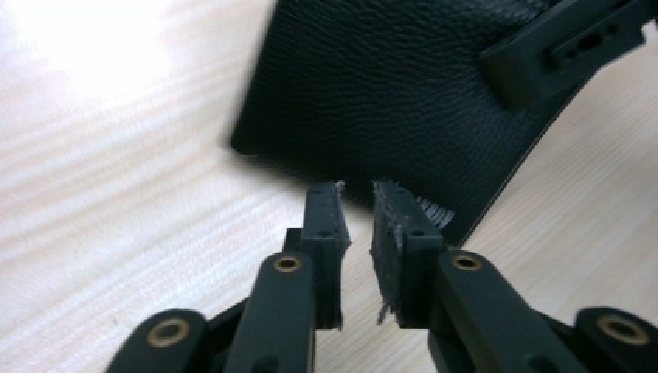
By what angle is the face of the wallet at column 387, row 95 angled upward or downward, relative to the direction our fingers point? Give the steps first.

Normal (right, down, forward): [-0.17, 0.38, -0.91]
Fingers: [0.00, -0.30, 0.95]
Result: 5 deg downward.

